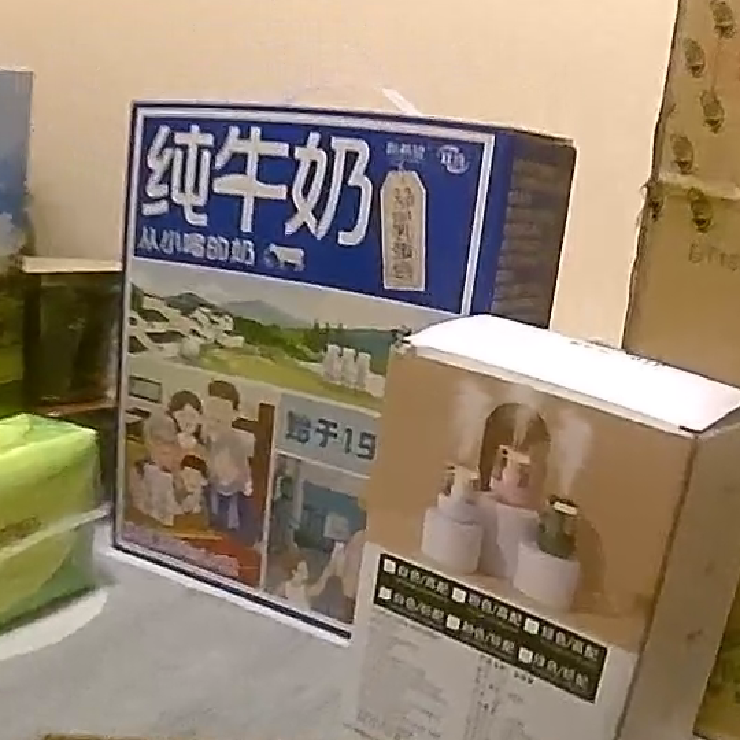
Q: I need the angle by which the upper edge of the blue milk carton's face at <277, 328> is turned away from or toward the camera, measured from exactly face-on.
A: 6 degrees toward.
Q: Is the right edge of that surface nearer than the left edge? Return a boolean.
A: True
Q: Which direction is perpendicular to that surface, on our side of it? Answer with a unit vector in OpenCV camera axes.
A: (-0.51, 0.11, -0.86)
